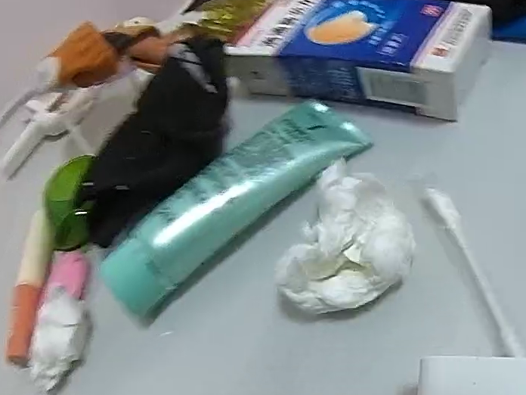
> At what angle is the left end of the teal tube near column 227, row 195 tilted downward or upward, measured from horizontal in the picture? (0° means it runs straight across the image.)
39° downward
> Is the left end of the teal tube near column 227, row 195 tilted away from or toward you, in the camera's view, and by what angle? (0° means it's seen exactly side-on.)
6° toward me
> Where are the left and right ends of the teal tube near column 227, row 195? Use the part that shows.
column 116, row 298 and column 350, row 107
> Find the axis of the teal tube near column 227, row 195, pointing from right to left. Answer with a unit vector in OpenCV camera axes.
x=-0.79, y=0.59, z=-0.16
